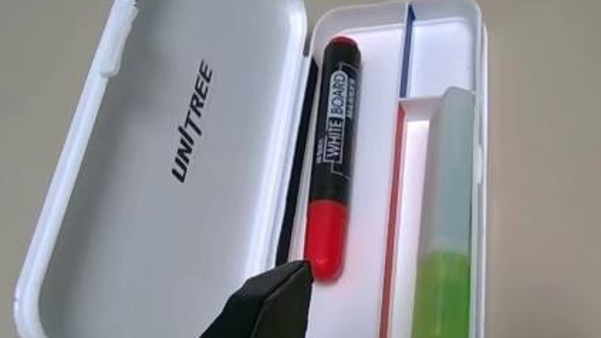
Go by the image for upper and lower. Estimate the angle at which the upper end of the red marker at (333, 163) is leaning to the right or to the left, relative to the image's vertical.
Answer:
To the right by 5 degrees.
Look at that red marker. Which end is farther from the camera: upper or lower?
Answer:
The upper end.
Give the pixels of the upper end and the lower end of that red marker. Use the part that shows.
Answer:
(344, 37) and (322, 282)
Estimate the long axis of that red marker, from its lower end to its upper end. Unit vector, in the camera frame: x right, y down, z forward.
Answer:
[0.11, -0.86, 0.50]
